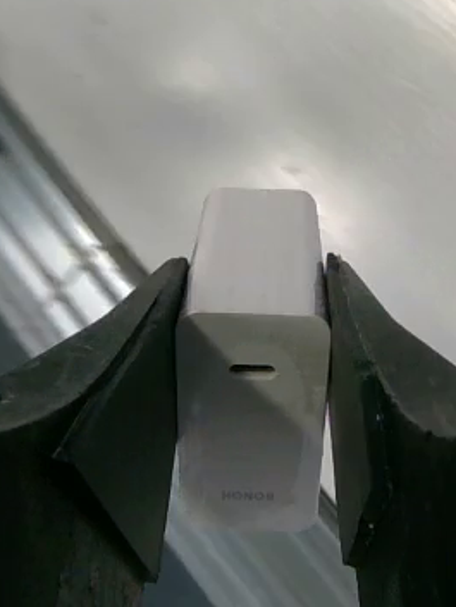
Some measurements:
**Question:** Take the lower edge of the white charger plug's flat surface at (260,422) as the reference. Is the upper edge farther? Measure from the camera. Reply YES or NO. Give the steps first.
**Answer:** Normal (right, down, forward): [-0.08, 0.50, -0.86]
Result: NO

